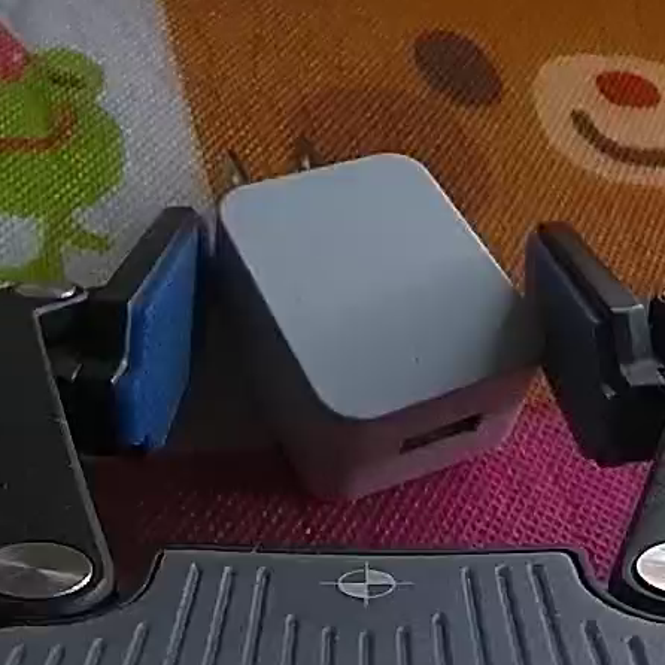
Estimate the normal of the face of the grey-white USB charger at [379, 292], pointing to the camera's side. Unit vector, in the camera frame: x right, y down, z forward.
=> [0.08, -0.59, -0.80]
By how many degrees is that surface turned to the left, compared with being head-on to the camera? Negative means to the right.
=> -8
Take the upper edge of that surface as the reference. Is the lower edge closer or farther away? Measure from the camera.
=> closer
